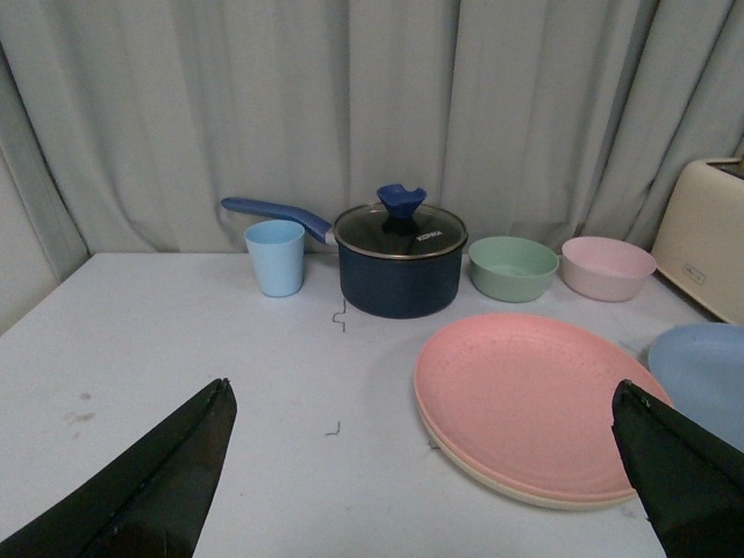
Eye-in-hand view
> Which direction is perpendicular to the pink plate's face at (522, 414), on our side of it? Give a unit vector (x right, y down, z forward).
[0.01, -0.86, -0.51]
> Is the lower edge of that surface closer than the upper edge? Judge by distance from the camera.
Yes
